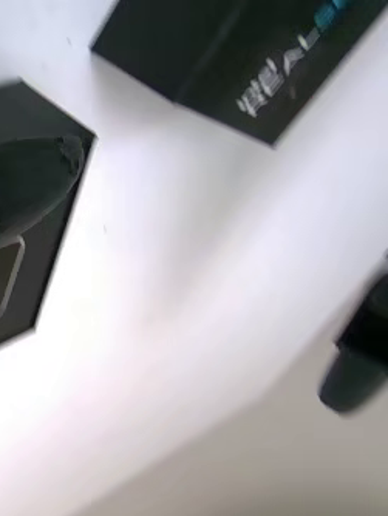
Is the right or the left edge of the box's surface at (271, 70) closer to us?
the left edge
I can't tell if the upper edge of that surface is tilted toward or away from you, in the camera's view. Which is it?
toward me
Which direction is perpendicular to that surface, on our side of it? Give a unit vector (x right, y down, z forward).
(0.69, 0.60, -0.41)
